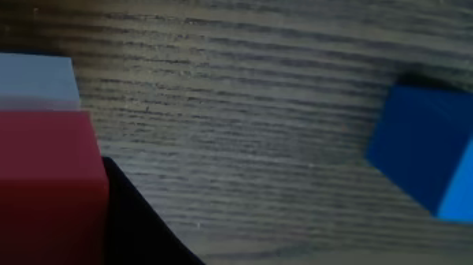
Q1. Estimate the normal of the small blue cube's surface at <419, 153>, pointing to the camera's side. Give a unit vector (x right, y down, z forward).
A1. [-0.88, -0.07, -0.47]

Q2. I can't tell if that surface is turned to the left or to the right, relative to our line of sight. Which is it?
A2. left

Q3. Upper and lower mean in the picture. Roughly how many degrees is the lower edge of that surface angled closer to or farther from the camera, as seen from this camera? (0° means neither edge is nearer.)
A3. 3° closer

